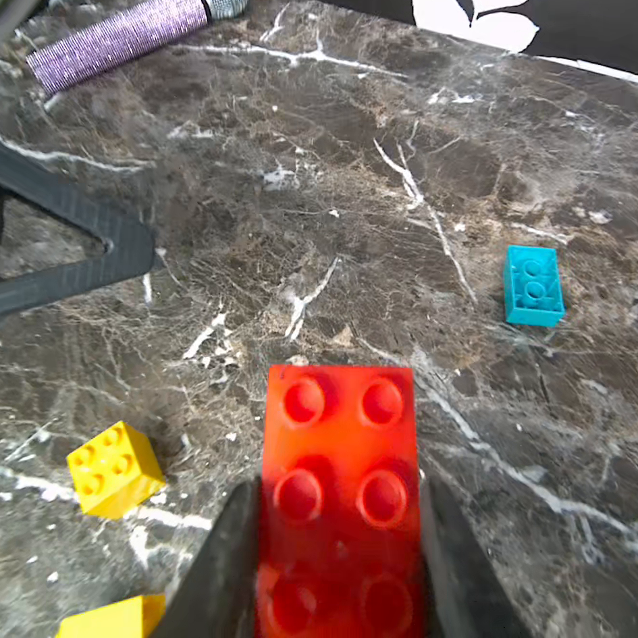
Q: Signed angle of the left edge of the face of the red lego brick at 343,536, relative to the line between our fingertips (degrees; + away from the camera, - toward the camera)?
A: 0
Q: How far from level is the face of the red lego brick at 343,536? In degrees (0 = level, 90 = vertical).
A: 4 degrees.
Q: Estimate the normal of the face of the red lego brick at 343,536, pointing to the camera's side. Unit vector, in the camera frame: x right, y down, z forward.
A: x=-0.03, y=-0.37, z=-0.93
